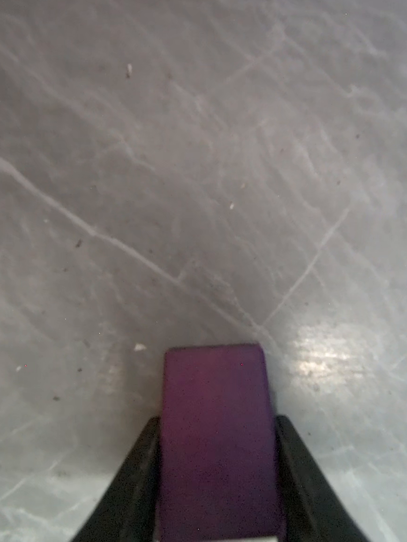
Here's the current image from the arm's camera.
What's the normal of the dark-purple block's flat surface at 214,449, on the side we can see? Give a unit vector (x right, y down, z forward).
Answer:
x=-0.07, y=-0.40, z=-0.91
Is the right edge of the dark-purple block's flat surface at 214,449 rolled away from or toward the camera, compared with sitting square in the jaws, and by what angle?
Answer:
toward by 2 degrees
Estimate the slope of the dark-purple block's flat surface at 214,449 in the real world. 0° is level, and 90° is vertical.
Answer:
38 degrees
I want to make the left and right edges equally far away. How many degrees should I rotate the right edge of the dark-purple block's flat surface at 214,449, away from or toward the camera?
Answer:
turn it away from the camera by 2 degrees
